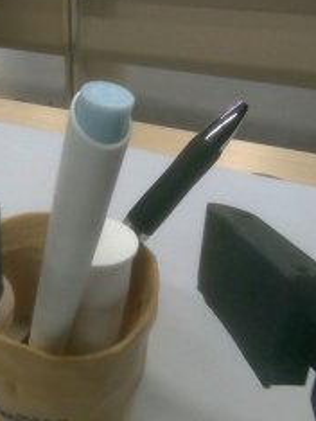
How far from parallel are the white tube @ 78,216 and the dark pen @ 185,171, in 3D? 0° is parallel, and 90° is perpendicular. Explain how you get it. Ends: upper 110,83; lower 45,350
Axis, lower to upper (right, down, forward): [0.30, -0.73, -0.61]
Other ends: upper 245,103; lower 131,232
Other axis, lower to upper: [0.64, -0.74, -0.21]
Result: 31°
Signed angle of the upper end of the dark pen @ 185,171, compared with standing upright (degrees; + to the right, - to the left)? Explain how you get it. Ends: upper 245,103; lower 131,232
Axis, lower to upper (right, down, forward): [0.64, -0.74, -0.21]
Up: [0.11, -0.79, -0.61]
Result: 34
